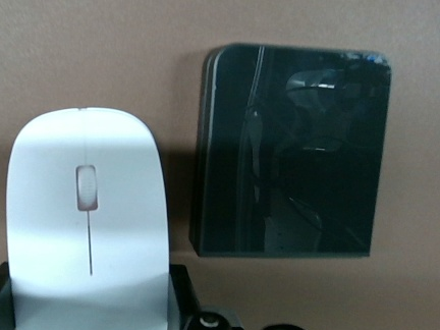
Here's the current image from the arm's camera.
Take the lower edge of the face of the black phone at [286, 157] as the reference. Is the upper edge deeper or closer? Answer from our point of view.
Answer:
closer
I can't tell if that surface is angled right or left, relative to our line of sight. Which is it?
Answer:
right
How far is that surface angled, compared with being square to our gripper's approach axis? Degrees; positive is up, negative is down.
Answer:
-2
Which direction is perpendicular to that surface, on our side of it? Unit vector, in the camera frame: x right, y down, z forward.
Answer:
(0.33, 0.19, -0.93)
